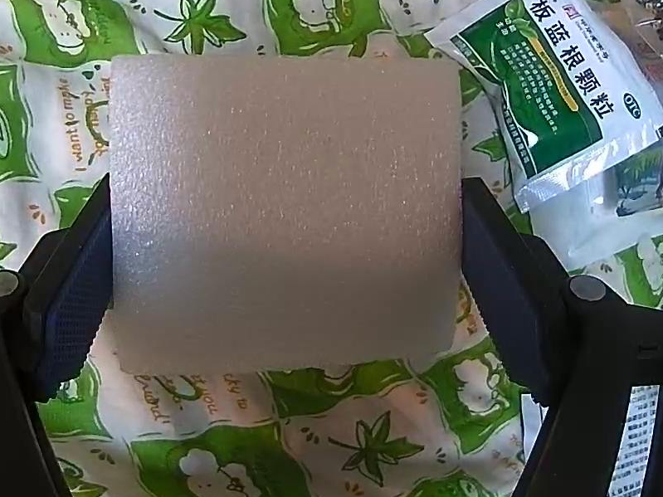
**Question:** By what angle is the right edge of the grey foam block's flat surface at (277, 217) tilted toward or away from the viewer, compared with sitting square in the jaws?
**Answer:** Away by 7 degrees

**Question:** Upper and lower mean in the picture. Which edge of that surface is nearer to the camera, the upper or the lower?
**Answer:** Upper

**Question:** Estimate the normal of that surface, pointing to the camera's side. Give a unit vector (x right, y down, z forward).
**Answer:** [0.22, 0.23, -0.95]

